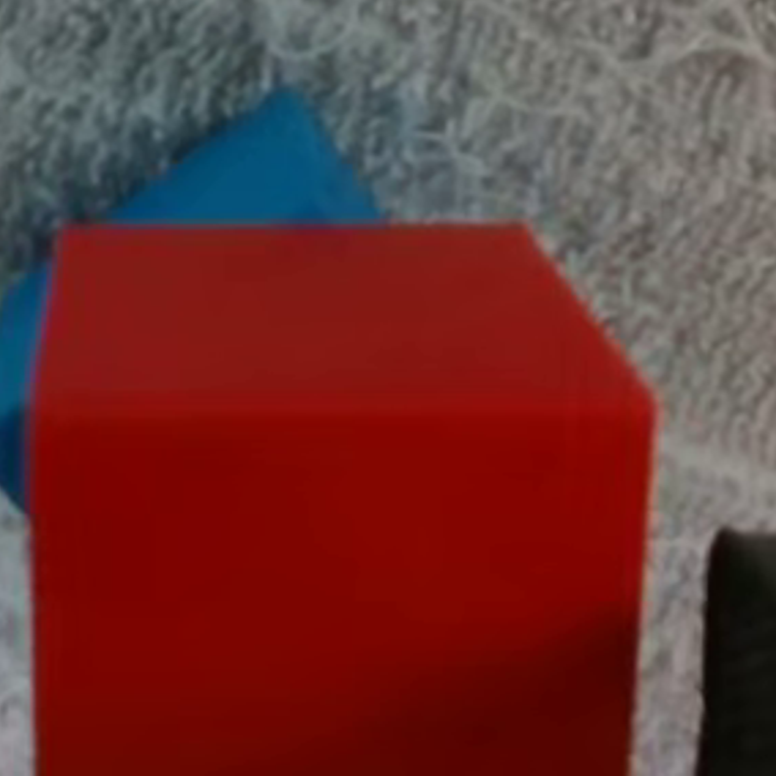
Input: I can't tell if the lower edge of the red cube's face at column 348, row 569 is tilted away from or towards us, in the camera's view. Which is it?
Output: Away
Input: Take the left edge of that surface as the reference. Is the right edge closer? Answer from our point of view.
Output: No
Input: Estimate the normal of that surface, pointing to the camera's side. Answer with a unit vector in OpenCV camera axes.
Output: (0.15, 0.40, -0.91)
